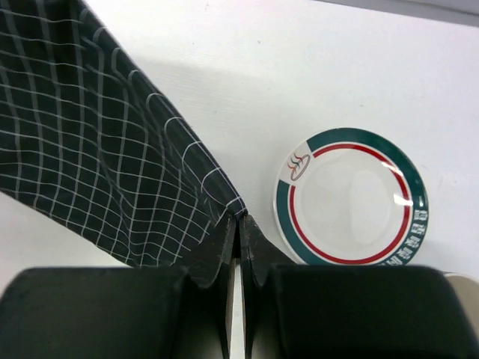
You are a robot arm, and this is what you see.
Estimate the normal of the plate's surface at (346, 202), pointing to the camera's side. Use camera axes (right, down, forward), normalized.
(0.02, -0.19, -0.98)
